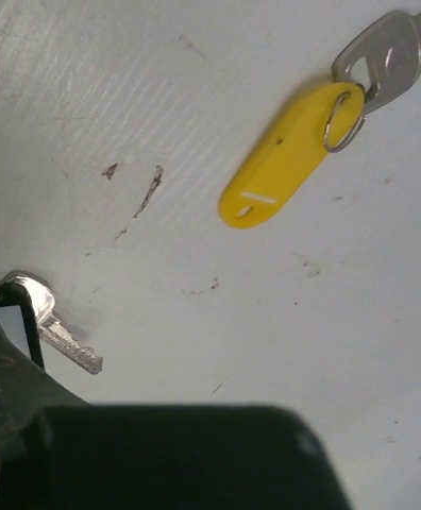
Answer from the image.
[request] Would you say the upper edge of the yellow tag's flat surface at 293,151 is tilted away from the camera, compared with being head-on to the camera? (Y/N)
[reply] N
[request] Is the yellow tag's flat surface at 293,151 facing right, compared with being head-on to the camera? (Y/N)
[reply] Y
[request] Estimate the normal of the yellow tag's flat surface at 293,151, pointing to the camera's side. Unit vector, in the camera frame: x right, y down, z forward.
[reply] [0.47, 0.64, -0.61]
